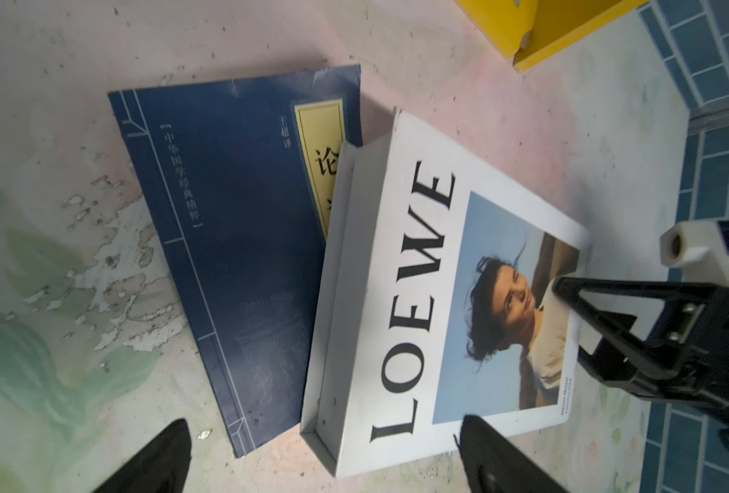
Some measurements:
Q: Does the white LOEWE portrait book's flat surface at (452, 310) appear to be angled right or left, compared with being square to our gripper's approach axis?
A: right
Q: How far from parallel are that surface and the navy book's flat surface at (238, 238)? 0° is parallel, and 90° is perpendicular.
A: 5 degrees
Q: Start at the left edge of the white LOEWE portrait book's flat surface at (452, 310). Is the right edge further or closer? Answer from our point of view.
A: further
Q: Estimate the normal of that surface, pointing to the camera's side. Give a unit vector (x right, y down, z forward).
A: x=0.61, y=0.02, z=-0.79
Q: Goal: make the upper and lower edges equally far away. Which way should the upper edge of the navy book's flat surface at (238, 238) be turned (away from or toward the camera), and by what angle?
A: turn it 3 degrees toward the camera
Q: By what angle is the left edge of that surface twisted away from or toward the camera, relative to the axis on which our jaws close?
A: 24 degrees toward the camera
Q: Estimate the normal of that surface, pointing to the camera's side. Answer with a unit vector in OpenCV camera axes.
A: x=0.55, y=-0.02, z=-0.83
